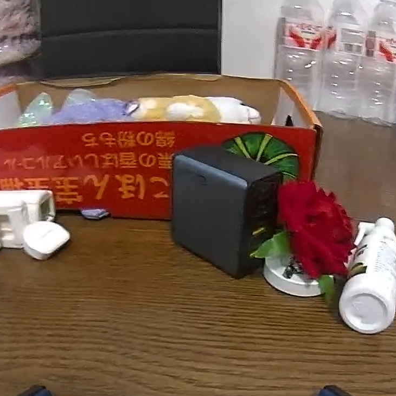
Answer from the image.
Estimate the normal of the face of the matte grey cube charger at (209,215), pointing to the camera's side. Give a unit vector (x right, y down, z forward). x=-0.70, y=0.27, z=-0.66
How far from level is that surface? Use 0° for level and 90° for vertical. 88 degrees
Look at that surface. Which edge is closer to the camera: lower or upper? upper
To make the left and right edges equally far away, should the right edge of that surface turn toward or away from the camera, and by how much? turn it away from the camera by 46 degrees
